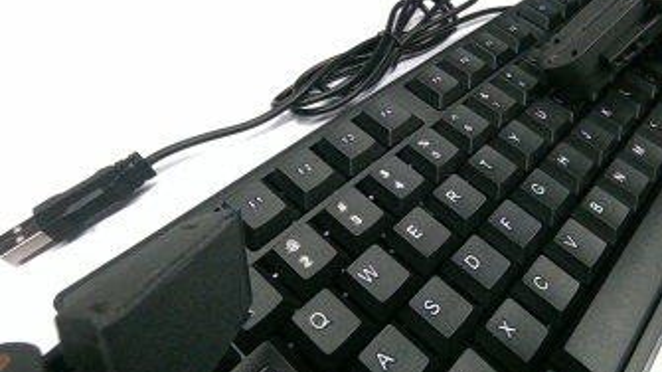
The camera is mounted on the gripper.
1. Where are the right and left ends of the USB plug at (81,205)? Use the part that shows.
(148,162) and (1,256)
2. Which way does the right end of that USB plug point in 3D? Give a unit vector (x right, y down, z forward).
x=0.73, y=-0.62, z=0.30
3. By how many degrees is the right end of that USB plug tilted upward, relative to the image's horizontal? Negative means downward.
33
